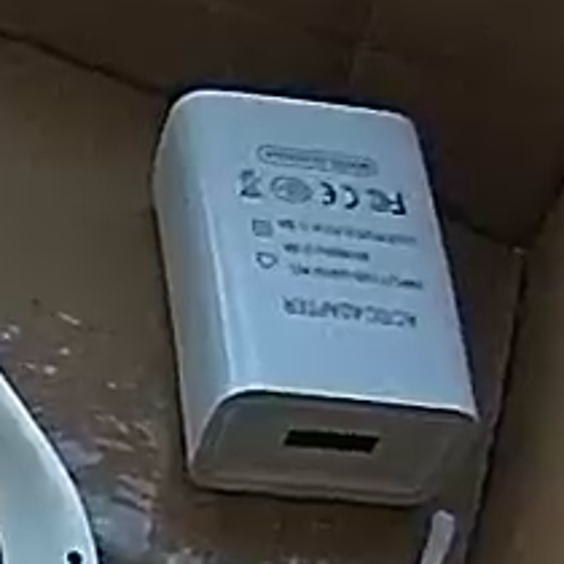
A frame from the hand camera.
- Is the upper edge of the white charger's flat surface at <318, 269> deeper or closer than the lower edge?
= Deeper
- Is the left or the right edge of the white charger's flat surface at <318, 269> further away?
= Right
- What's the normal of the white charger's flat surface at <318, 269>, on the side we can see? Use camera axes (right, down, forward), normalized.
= x=0.27, y=-0.58, z=-0.77
